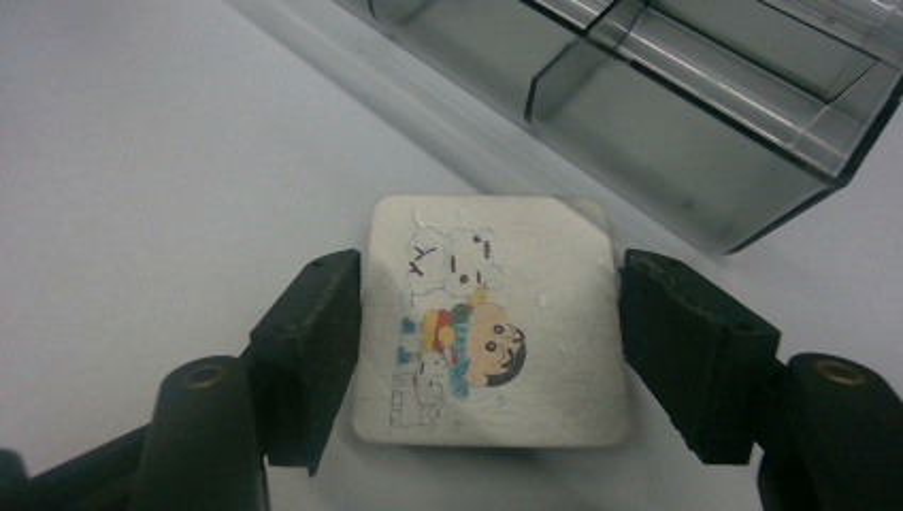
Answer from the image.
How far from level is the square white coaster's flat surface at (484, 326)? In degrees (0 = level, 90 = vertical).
2 degrees
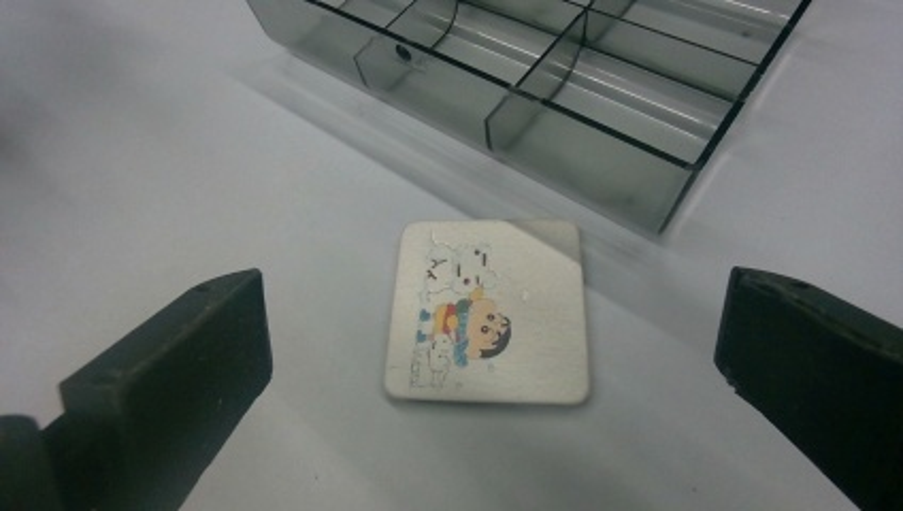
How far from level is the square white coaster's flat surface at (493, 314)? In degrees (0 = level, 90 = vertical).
1 degree
